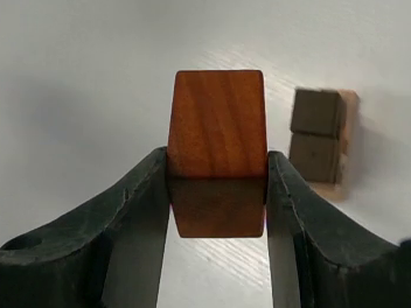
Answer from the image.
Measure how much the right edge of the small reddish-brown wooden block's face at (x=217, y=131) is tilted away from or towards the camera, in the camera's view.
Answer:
Towards by 1 degree
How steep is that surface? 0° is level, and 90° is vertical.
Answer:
32 degrees
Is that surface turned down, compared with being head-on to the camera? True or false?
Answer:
False
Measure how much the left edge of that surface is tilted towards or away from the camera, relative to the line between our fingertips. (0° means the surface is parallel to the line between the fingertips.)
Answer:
Towards by 1 degree
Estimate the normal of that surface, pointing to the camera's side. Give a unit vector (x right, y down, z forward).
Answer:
[-0.04, -0.48, -0.88]
